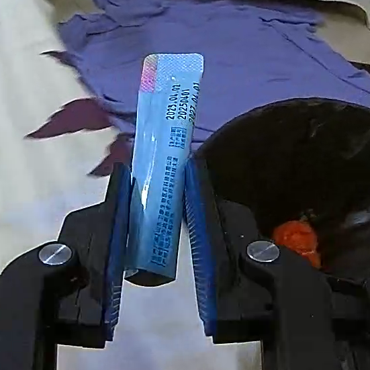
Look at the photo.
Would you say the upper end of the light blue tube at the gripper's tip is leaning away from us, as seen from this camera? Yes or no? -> yes
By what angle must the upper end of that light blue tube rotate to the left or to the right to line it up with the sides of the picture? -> turn it 6° left
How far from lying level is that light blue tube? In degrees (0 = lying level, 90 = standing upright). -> 11°
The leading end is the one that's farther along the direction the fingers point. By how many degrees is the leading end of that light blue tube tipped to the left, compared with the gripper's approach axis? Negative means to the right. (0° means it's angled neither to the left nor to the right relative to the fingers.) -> -7
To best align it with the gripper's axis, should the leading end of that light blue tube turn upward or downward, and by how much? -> turn it 33° down
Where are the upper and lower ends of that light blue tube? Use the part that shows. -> column 174, row 51 and column 149, row 286
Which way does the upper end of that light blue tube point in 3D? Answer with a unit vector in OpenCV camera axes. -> x=0.06, y=-0.89, z=0.44
